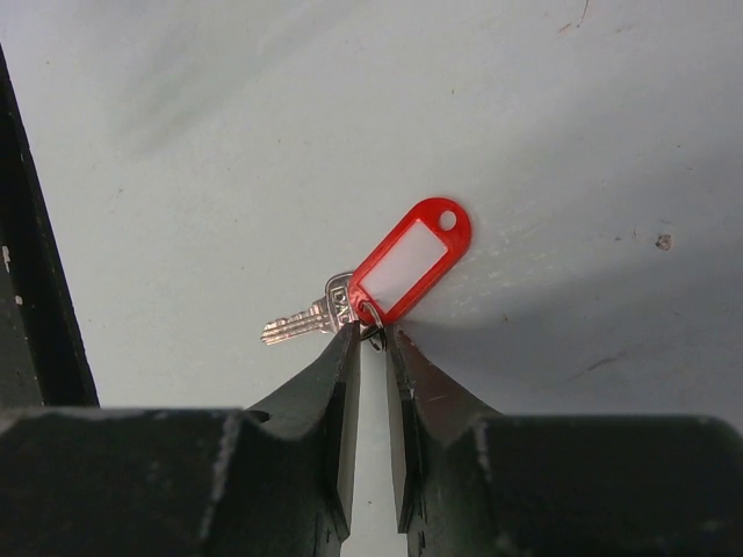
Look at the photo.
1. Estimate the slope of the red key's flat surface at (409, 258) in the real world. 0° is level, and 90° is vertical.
1°
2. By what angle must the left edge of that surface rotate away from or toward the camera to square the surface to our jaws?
Turn it 25° toward the camera
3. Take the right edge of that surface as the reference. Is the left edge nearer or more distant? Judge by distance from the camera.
More distant
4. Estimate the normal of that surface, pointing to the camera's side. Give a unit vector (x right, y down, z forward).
(-0.45, 0.02, -0.89)
